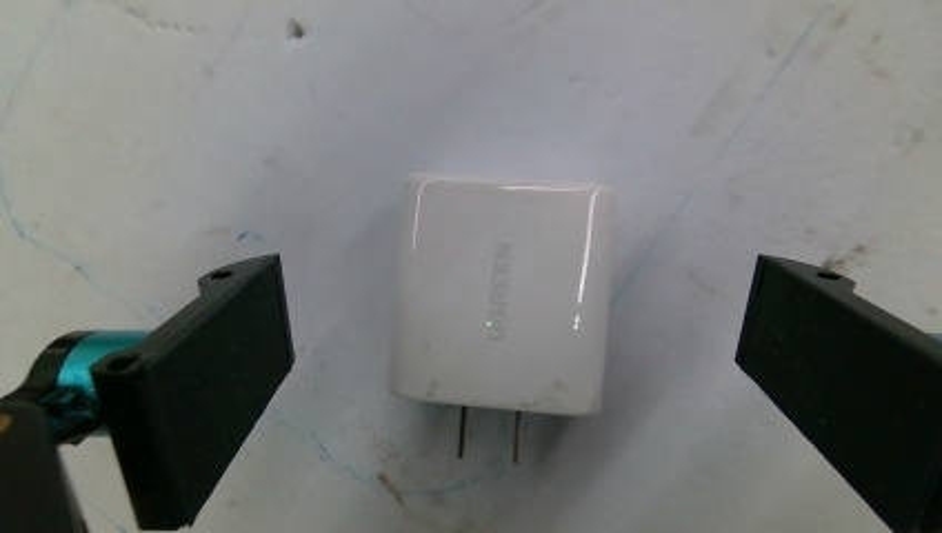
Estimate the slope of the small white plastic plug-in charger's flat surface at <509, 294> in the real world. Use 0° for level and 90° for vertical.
1°
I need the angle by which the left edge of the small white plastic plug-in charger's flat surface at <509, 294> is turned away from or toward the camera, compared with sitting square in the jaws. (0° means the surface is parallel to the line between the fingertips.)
Away from the camera by 4°
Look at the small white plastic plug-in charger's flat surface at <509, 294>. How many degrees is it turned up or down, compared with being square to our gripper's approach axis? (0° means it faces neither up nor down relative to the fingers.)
Up by 21°
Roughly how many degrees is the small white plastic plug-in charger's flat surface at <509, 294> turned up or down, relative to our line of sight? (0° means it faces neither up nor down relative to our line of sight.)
0°
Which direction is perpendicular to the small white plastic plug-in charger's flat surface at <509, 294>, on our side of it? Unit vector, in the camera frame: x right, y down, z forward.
[-0.07, -0.05, -1.00]
